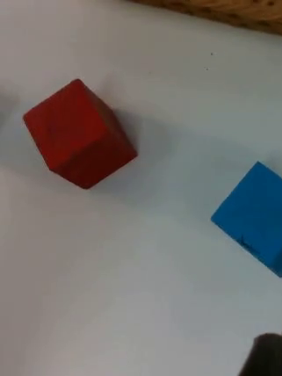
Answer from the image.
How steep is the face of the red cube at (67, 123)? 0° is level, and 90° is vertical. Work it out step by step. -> Normal (right, down, forward): (-0.41, -0.28, -0.87)
Up: (-0.40, -0.30, -0.87)
Result: 1°
